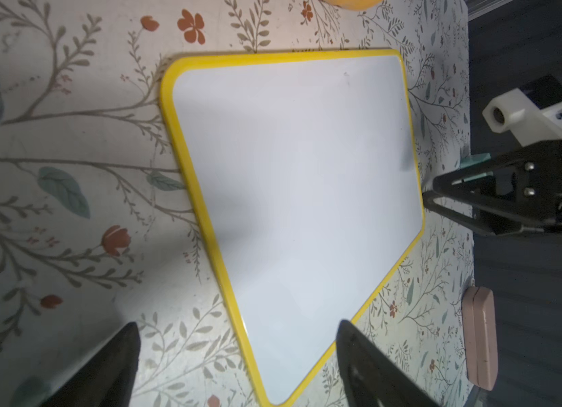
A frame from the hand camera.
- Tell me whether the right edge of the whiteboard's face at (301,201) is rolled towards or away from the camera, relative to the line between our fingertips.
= away
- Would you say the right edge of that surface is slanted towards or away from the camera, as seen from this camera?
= away
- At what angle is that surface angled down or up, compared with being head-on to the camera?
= up by 1 degree
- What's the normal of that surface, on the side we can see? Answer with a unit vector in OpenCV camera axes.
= [0.71, 0.00, -0.71]
